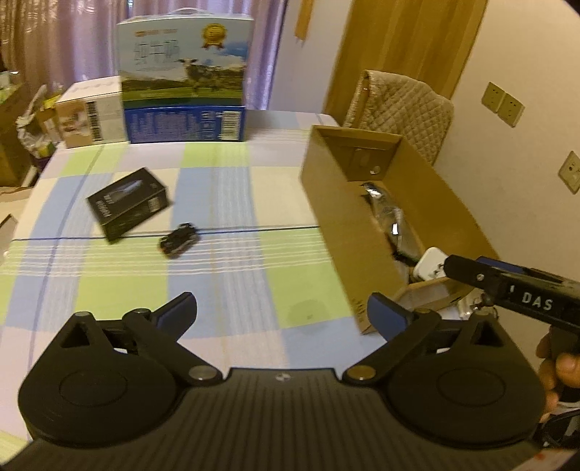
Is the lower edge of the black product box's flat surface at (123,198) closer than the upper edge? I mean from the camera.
Yes.
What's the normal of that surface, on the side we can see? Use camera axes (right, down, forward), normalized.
[0.22, -0.61, -0.76]
